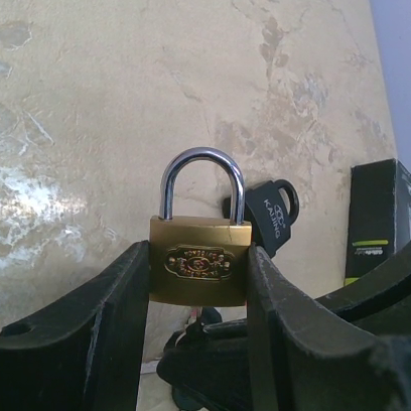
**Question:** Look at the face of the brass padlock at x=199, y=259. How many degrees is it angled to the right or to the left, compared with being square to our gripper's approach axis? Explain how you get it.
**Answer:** Normal (right, down, forward): [-0.12, 0.17, -0.98]
Fingers: [0.02, -0.76, 0.65]
Result: 7 degrees left

